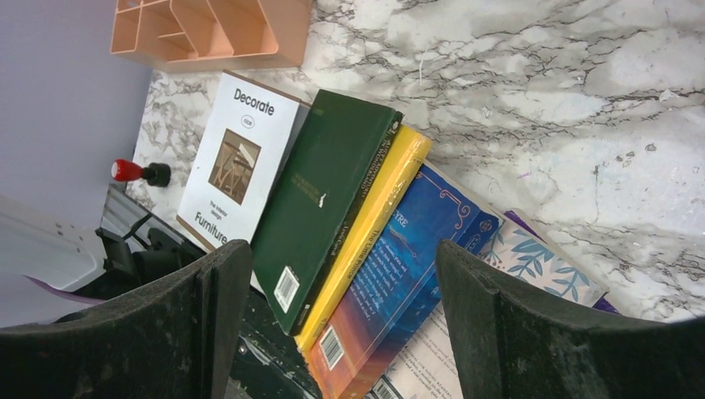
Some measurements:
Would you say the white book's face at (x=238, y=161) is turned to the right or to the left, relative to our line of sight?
left
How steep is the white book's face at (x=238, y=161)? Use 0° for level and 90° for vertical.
0 degrees
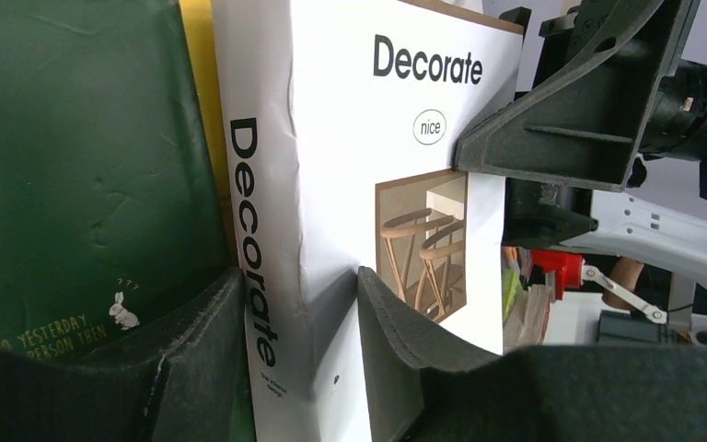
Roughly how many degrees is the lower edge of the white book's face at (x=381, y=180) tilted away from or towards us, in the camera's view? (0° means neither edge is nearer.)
away by 5 degrees
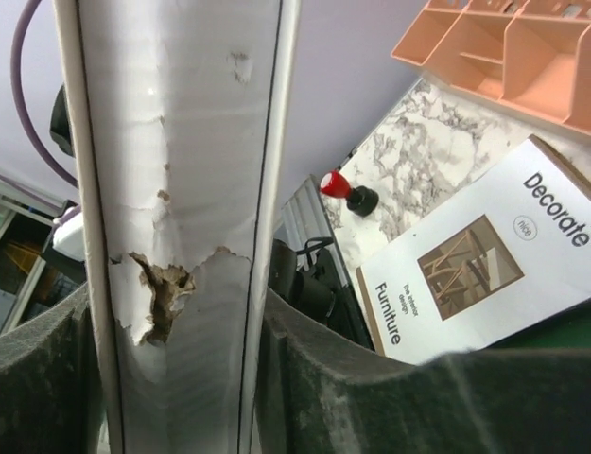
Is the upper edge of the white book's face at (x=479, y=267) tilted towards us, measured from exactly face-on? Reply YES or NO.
NO
